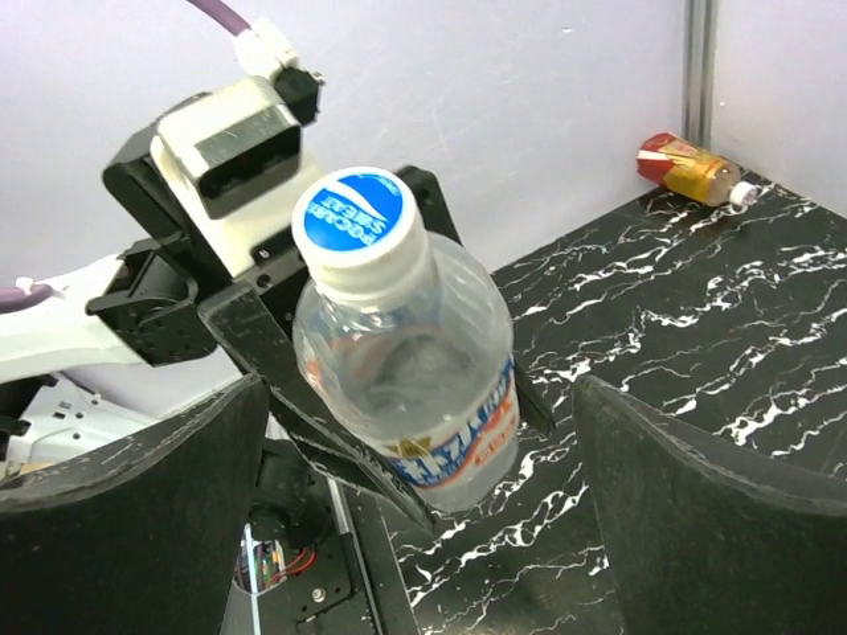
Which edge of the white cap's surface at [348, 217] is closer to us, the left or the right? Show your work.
Normal (right, down, forward): x=-0.12, y=-0.40, z=-0.91
Result: right

